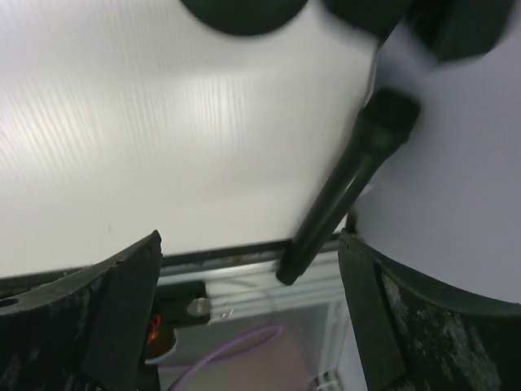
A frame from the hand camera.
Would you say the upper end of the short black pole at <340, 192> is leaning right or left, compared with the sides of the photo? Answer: right
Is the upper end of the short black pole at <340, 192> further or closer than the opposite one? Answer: closer
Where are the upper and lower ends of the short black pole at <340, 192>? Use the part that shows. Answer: <404, 93> and <282, 282>
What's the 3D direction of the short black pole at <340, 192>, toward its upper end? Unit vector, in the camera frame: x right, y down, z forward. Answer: (0.37, -0.76, -0.53)
